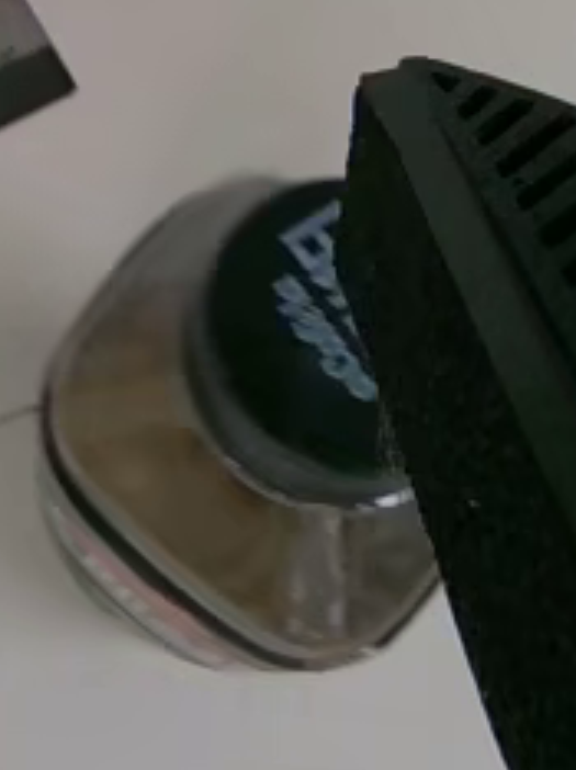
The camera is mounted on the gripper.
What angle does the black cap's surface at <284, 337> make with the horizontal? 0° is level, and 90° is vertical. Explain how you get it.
Normal (right, down, forward): [0.18, -0.17, -0.97]
Up: [0.21, -0.21, -0.95]
Result: 3°
